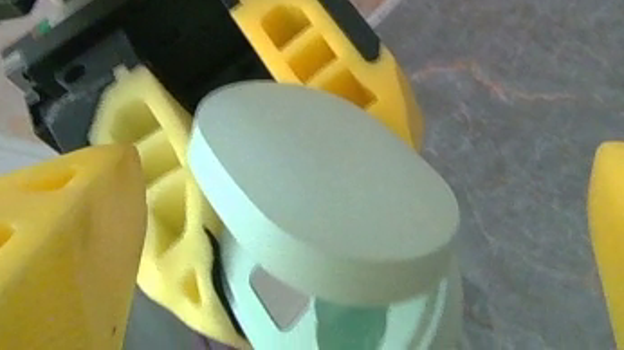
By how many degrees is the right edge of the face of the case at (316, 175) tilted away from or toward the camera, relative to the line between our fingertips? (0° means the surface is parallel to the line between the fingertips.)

away by 14°

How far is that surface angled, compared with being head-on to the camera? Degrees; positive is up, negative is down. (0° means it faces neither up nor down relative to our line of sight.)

55

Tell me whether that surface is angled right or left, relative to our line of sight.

right

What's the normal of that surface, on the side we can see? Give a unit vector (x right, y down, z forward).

(0.21, -0.80, -0.56)

